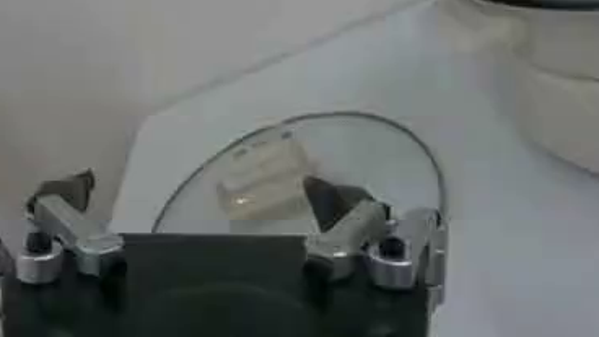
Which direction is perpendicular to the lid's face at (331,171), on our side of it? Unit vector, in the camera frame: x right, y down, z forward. x=-0.34, y=-0.73, z=-0.59
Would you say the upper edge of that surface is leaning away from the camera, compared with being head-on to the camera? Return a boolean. True
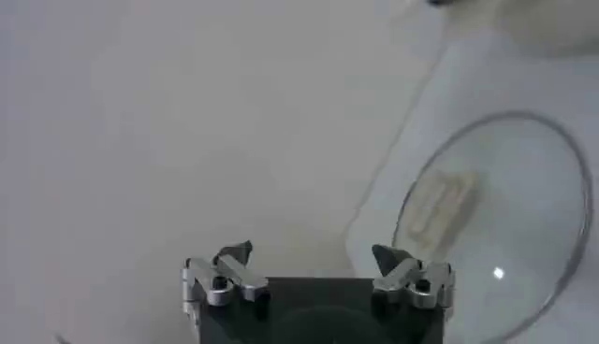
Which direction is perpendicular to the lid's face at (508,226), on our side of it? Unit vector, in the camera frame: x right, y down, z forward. x=-0.94, y=-0.30, z=-0.16
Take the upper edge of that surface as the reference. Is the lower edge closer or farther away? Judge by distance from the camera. Closer.
